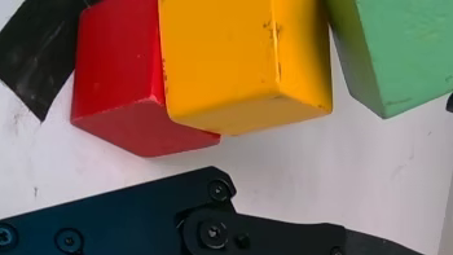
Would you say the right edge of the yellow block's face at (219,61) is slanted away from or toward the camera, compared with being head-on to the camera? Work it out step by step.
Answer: Normal (right, down, forward): (-0.55, -0.16, -0.82)
Result: toward the camera
